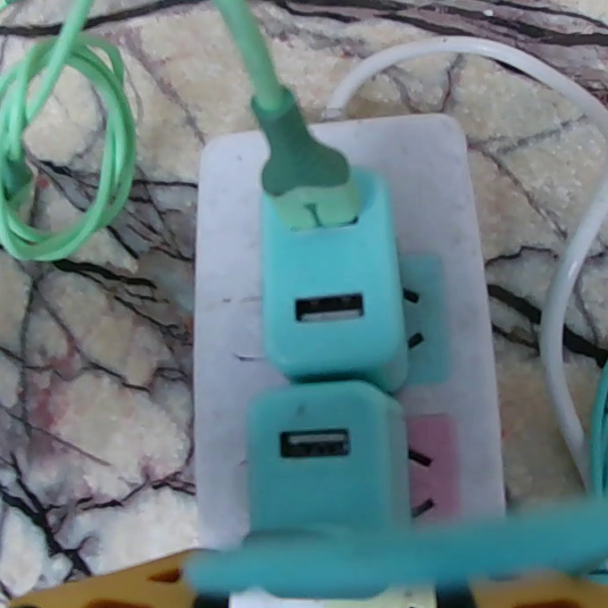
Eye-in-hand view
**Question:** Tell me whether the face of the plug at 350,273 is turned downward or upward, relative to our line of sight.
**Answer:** Upward.

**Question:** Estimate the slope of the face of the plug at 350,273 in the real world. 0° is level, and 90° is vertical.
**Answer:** 2 degrees.

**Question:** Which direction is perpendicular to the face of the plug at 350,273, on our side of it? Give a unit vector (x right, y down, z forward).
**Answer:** x=-0.17, y=-0.22, z=-0.96

